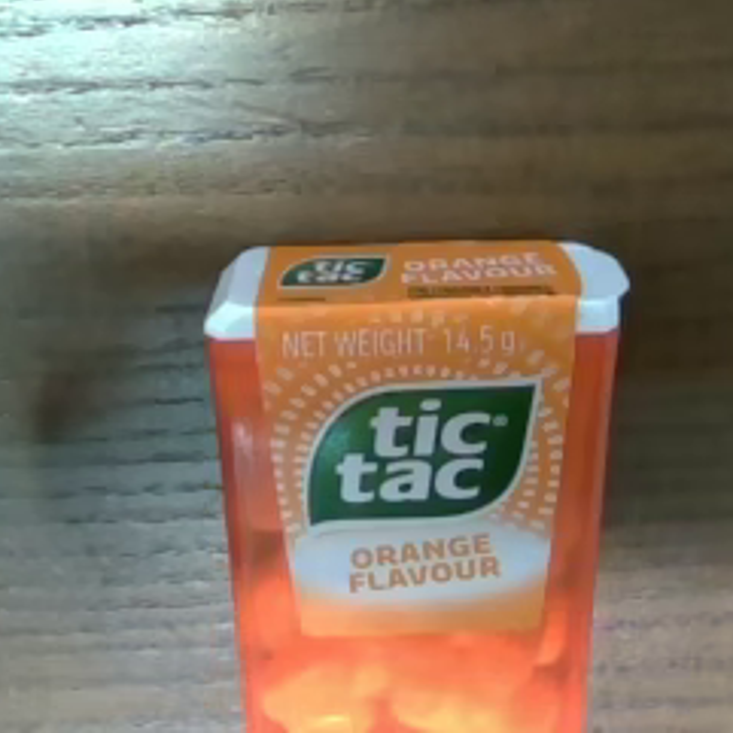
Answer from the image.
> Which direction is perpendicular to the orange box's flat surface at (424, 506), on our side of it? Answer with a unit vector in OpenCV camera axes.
[0.06, 0.44, -0.90]
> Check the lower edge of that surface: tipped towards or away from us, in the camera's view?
away from us
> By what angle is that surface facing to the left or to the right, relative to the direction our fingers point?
8° to the right
